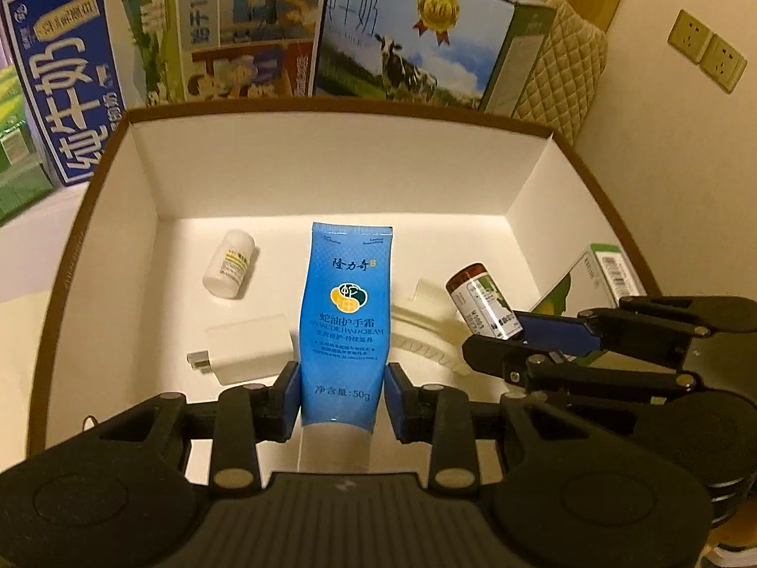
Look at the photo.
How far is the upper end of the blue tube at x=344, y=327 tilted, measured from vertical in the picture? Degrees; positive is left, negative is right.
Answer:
-2
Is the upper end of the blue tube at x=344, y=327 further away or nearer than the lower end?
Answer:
further away
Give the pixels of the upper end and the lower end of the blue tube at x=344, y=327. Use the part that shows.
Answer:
x=347, y=224 and x=340, y=430
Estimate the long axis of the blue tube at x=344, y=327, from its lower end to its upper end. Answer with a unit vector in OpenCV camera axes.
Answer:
x=-0.03, y=-0.75, z=0.66
